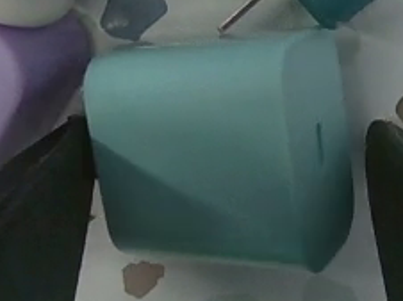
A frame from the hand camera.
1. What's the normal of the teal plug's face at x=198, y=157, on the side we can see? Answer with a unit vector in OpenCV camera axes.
(-0.32, 0.31, -0.90)
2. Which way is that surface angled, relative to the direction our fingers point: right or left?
left
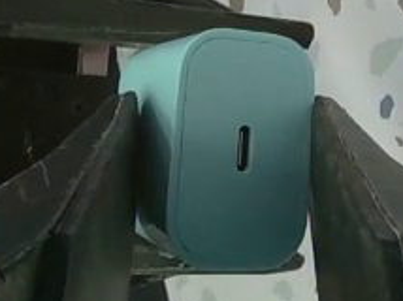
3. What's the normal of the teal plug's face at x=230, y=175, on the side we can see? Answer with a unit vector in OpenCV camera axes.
(0.28, 0.03, -0.96)
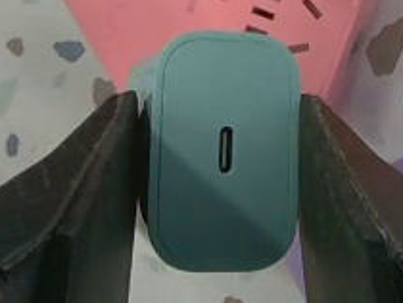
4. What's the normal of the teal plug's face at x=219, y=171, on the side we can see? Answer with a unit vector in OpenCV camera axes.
(0.14, 0.00, -0.99)
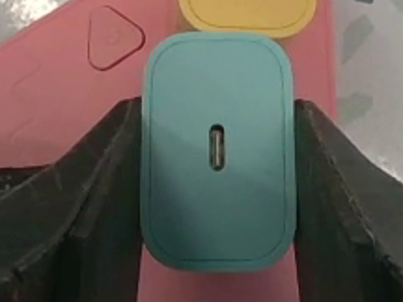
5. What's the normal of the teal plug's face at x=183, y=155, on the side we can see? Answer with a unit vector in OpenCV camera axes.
(-0.04, -0.07, -1.00)
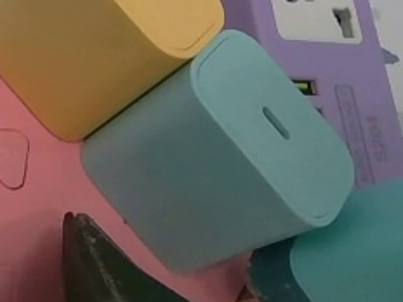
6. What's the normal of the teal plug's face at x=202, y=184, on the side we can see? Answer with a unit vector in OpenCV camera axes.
(-0.40, 0.51, -0.76)
